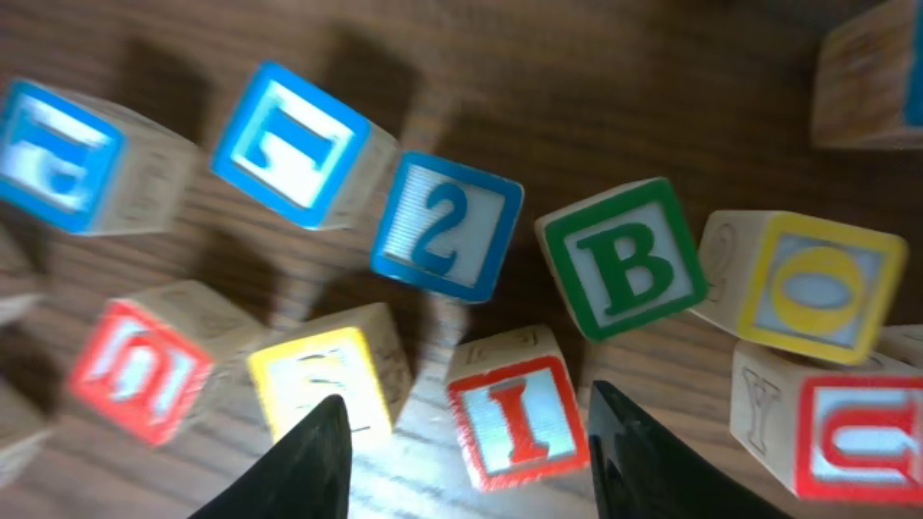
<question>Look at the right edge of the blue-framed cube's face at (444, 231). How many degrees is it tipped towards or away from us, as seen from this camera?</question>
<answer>Towards us by 7°</answer>
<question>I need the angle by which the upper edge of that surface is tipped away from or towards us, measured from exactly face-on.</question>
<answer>Towards us by 2°</answer>
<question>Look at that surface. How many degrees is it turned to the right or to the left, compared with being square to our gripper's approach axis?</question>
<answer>To the left by 5°</answer>
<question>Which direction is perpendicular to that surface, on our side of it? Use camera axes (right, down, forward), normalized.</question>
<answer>x=-0.08, y=0.10, z=-0.99</answer>
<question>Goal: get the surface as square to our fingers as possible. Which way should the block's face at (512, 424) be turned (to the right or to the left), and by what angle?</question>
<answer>Turn it to the right by 5°</answer>
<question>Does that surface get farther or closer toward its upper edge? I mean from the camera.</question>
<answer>Closer</answer>
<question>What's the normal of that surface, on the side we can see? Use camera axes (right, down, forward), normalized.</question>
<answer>x=-0.09, y=0.12, z=-0.99</answer>
